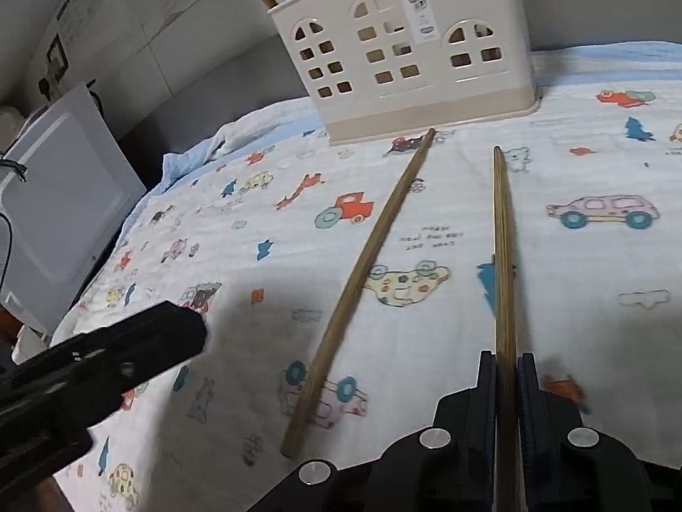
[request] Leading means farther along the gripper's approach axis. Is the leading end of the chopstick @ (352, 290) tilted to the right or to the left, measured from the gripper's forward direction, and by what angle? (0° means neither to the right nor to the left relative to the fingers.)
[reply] right by 11 deg
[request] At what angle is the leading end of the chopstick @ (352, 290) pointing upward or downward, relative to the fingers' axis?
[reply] up by 36 deg
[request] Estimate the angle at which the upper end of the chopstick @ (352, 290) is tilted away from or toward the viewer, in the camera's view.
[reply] away by 36 deg
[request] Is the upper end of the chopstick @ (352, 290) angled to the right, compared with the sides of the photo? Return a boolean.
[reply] true
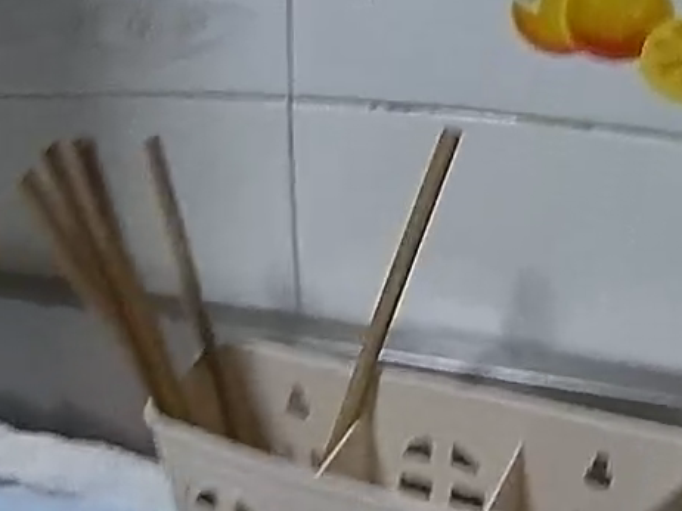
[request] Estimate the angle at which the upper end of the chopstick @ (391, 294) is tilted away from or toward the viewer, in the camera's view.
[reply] toward by 13 deg
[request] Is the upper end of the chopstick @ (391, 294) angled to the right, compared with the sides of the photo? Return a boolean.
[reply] true
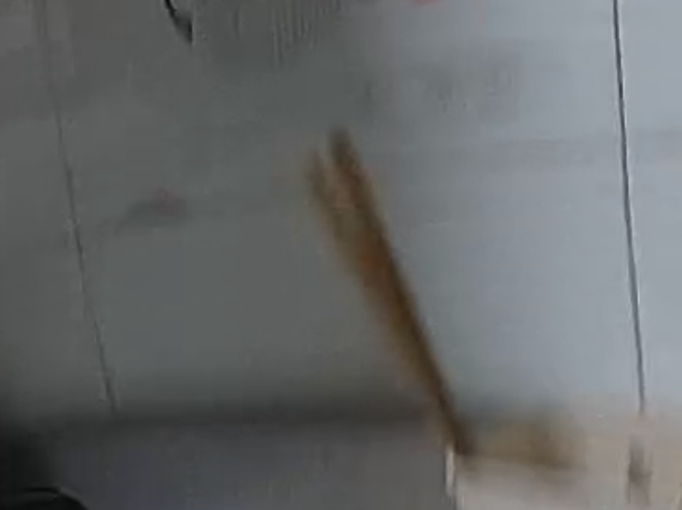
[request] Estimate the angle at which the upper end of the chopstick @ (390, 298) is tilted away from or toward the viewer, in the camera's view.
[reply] toward by 7 deg
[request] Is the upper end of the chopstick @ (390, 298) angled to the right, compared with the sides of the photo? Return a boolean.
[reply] false
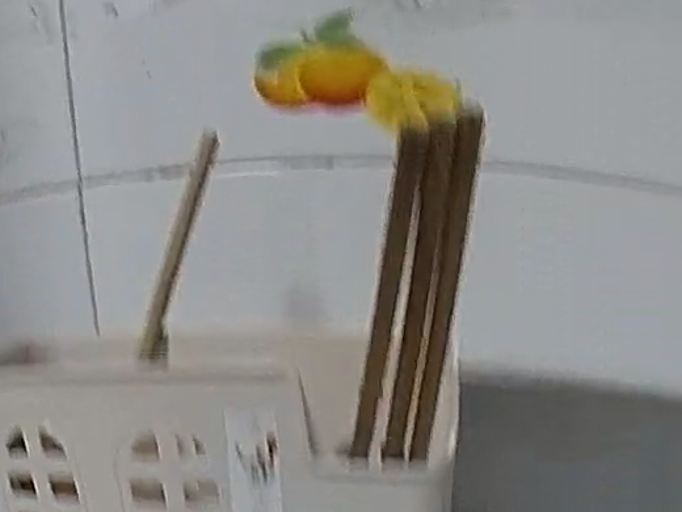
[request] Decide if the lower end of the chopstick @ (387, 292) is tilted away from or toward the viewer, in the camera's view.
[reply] away
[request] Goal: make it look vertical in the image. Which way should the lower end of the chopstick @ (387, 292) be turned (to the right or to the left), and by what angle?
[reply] turn it right by 10 deg
